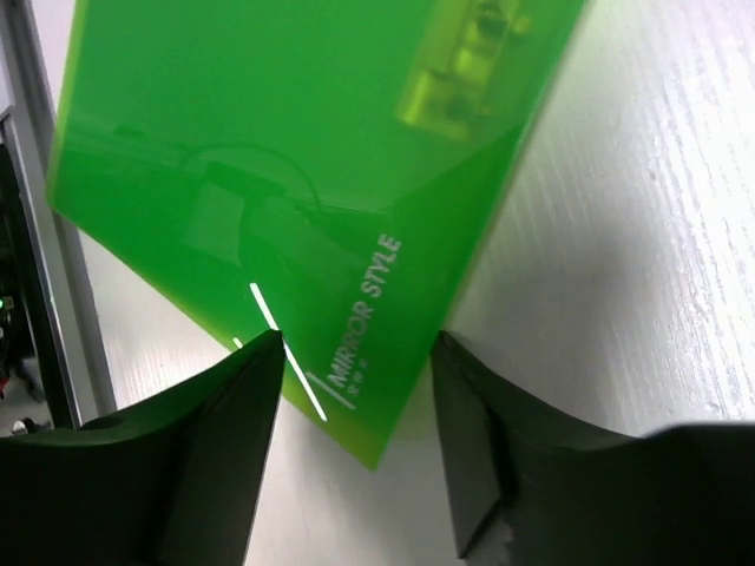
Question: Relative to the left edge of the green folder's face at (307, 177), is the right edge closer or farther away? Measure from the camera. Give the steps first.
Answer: Normal (right, down, forward): (-0.49, 0.08, -0.87)
Result: Closer.

